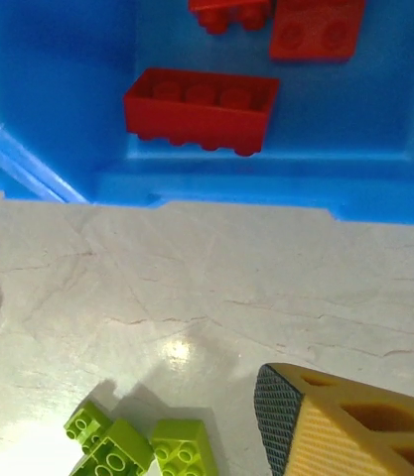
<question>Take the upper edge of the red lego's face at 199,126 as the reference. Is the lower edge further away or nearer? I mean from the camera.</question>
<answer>Further away.</answer>
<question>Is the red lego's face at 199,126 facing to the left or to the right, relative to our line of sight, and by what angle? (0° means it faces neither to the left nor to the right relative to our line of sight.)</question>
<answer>To the left by 20 degrees.</answer>
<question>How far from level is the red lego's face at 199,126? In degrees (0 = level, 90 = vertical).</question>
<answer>30 degrees.</answer>
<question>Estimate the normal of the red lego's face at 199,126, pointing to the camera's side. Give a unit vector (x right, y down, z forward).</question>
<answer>(-0.30, 0.70, -0.65)</answer>
